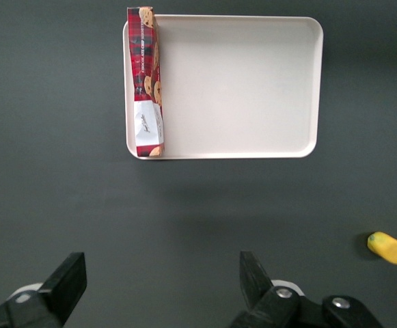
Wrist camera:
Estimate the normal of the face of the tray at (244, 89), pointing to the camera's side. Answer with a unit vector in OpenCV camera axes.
(0.13, 0.15, -0.98)

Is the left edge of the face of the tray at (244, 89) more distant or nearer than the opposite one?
Nearer.

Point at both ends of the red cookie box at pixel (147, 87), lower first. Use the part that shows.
(151, 156) and (141, 7)

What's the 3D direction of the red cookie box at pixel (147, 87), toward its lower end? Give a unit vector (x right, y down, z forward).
(0.05, 0.99, 0.12)

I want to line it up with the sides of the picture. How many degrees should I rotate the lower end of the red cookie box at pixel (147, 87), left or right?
Turn it 4° left.

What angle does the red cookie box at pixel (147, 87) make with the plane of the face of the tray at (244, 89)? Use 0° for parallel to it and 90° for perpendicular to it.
2°.

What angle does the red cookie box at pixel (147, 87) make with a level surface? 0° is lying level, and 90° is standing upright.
1°.

